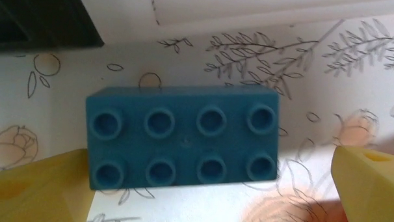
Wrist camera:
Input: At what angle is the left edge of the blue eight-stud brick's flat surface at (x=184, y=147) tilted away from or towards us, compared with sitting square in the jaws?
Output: towards by 5°
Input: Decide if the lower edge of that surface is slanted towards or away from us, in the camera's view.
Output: away
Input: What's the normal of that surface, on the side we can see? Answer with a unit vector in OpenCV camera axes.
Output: [0.03, 0.24, -0.97]
